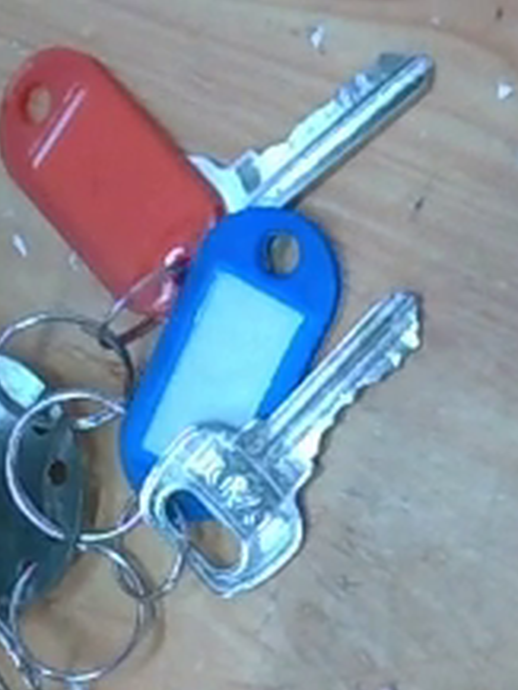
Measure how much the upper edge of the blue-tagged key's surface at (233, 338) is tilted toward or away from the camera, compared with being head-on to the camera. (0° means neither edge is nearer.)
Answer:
Away from the camera by 2 degrees
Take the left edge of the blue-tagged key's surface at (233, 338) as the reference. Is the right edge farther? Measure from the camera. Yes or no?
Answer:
No
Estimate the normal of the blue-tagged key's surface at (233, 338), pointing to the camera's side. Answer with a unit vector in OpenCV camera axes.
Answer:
[-0.34, -0.02, -0.94]
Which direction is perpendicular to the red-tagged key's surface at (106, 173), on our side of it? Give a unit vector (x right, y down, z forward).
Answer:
[-0.48, -0.10, -0.87]
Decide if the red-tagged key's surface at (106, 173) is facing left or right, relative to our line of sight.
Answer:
Left
